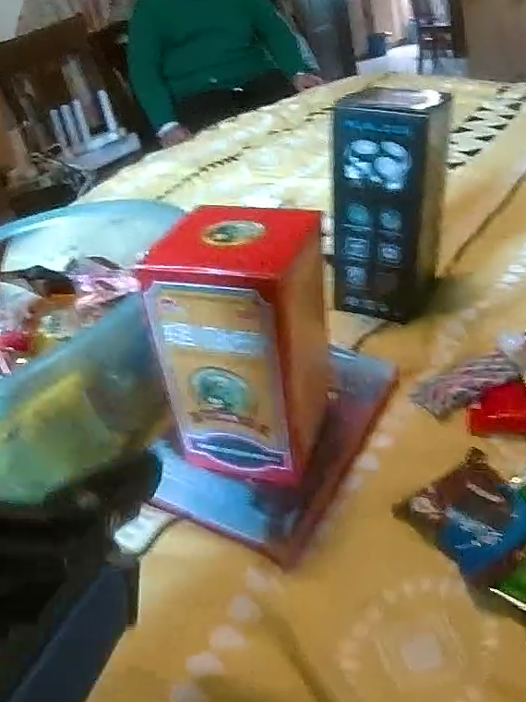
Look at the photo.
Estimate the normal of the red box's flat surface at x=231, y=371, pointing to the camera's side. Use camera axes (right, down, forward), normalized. [-0.33, 0.59, -0.74]
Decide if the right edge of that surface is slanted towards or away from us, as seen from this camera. towards
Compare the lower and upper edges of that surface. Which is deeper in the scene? lower
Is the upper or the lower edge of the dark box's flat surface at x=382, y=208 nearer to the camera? upper
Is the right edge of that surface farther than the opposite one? nope
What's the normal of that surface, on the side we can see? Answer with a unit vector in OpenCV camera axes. [-0.44, 0.55, -0.71]
